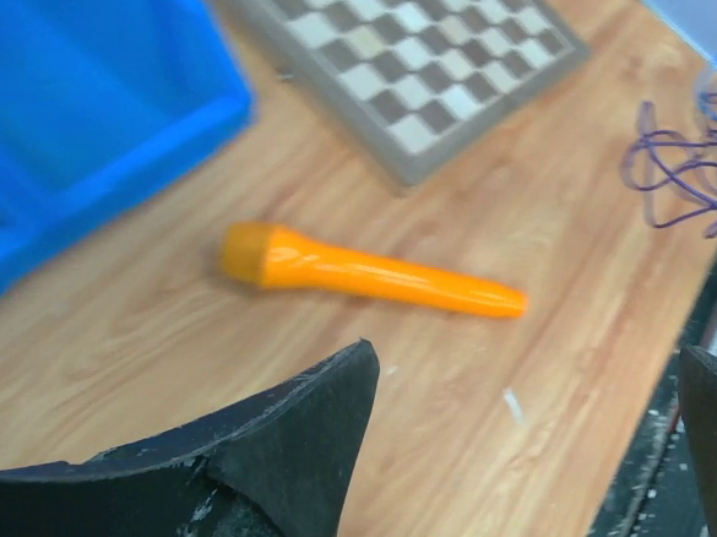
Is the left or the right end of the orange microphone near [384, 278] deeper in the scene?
the right end
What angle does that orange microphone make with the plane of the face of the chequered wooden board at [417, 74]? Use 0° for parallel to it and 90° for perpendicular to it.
5 degrees
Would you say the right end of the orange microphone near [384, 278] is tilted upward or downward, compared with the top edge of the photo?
downward
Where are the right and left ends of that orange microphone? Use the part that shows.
[525, 306] and [222, 247]
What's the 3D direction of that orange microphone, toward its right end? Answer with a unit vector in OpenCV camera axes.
(0.97, 0.20, 0.14)
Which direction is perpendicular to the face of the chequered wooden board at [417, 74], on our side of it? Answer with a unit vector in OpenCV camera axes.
(0.11, -0.35, -0.93)
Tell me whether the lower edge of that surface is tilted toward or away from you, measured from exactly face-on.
toward me
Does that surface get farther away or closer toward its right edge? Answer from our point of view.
farther away
